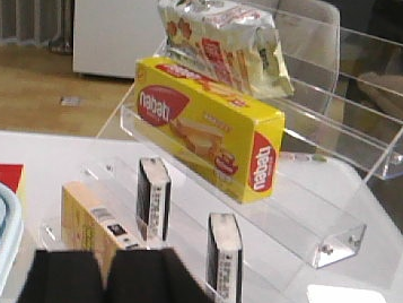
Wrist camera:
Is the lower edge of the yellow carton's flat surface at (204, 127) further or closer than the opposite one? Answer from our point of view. further
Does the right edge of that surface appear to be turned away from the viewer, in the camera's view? no
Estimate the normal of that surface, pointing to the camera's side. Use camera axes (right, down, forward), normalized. (-0.76, 0.23, -0.60)
